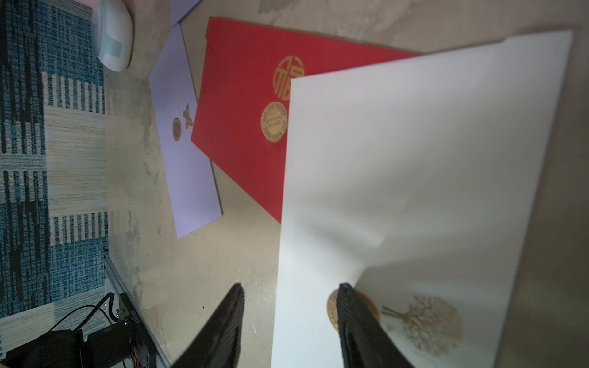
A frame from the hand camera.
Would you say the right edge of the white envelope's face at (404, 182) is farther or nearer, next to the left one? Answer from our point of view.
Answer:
Nearer
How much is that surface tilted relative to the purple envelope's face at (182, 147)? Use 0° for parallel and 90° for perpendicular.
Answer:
2 deg
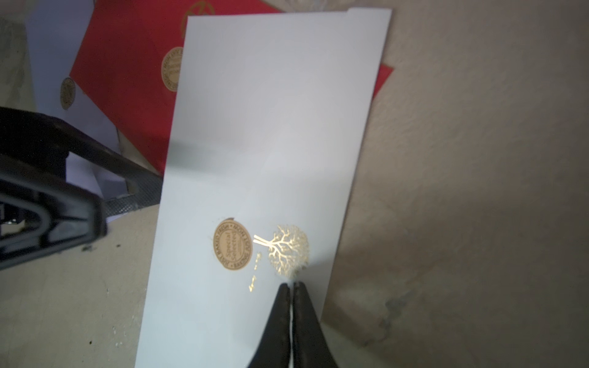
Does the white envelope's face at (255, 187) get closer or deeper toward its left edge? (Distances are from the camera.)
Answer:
Deeper
